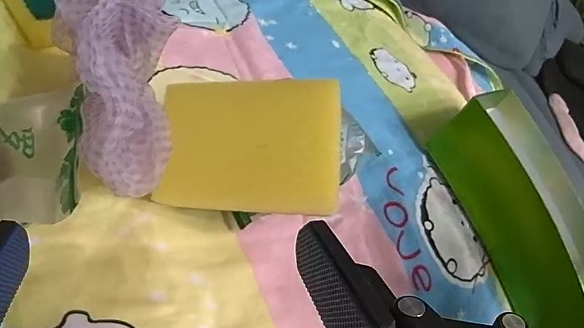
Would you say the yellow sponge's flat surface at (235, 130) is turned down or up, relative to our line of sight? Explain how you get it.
Normal (right, down, forward): (-0.07, -0.26, -0.96)
Result: Up.
